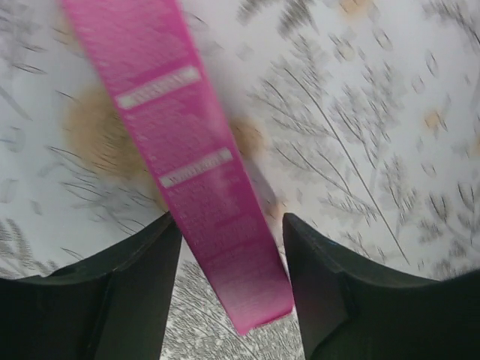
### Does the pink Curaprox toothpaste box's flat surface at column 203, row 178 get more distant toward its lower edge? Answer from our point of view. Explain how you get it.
Normal (right, down, forward): [0.20, 0.34, -0.92]
Result: Yes.

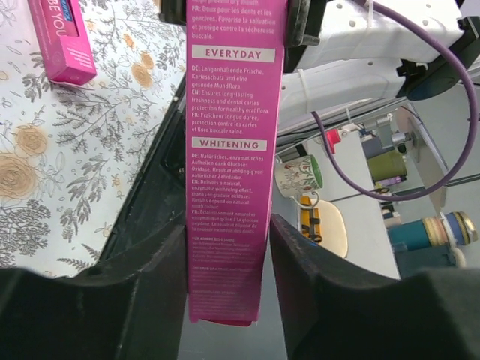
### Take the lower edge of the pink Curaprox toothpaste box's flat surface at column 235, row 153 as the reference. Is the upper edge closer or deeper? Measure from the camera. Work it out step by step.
Normal (right, down, forward): [0.02, 0.33, -0.94]
Result: Closer.

